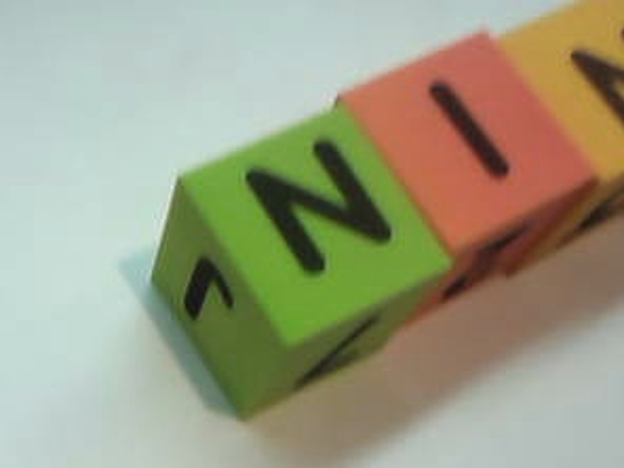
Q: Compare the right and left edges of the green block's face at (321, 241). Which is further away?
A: right
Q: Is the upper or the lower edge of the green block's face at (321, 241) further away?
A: upper
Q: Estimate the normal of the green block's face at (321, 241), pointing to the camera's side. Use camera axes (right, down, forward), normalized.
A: (0.28, -0.53, -0.80)
